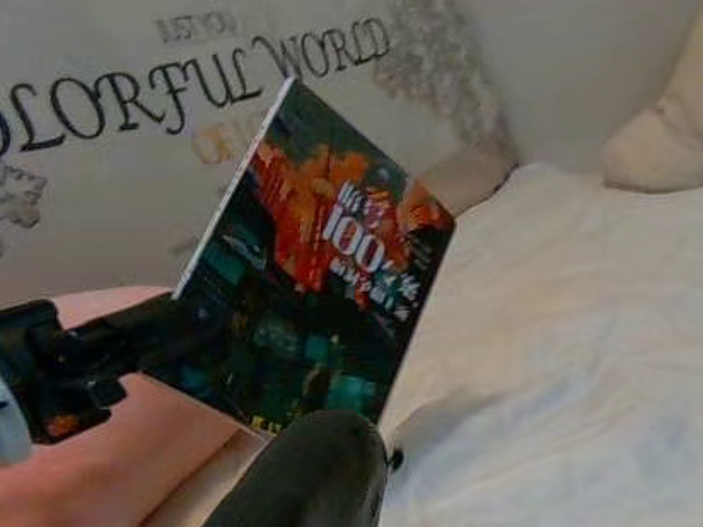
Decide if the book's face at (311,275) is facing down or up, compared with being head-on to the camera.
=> Up.
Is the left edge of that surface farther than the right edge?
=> Nope.
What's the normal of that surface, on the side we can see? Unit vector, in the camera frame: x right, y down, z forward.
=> (0.53, -0.13, -0.83)
